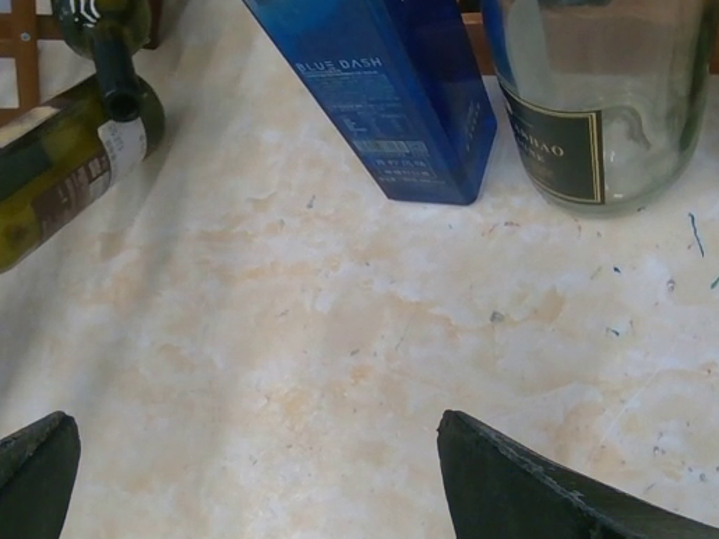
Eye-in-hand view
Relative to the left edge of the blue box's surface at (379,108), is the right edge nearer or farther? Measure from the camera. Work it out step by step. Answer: Normal (right, down, forward): x=-0.27, y=0.92, z=-0.27
Result: nearer
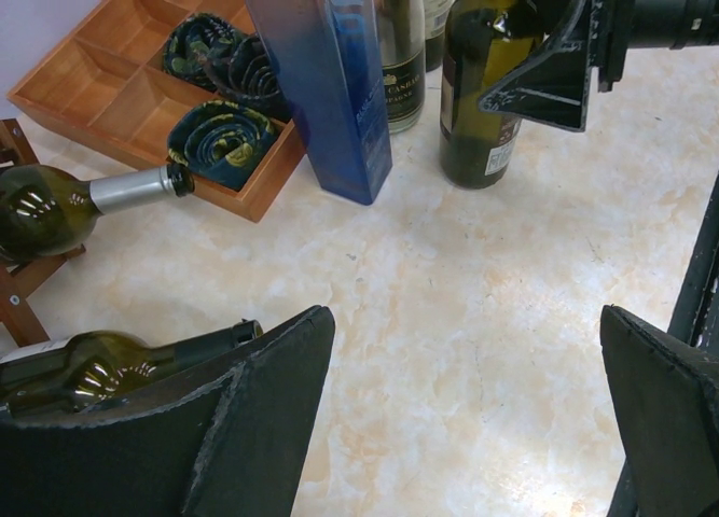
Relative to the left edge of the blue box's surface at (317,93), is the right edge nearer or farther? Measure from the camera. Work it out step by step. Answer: Normal (right, down, forward): x=-0.35, y=0.89, z=-0.29
Result: nearer
